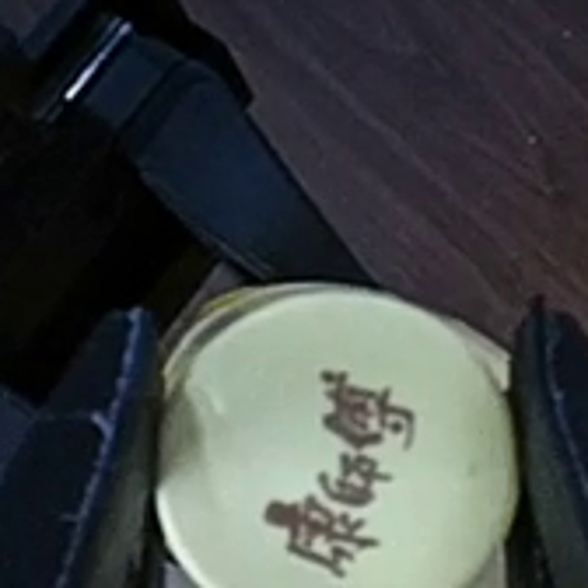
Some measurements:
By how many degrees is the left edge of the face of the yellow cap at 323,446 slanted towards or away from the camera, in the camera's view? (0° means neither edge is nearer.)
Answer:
Towards by 1 degree.
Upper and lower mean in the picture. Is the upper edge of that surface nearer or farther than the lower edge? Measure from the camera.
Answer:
Farther.
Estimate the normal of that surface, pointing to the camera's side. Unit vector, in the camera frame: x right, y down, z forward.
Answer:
(0.00, -0.34, -0.94)
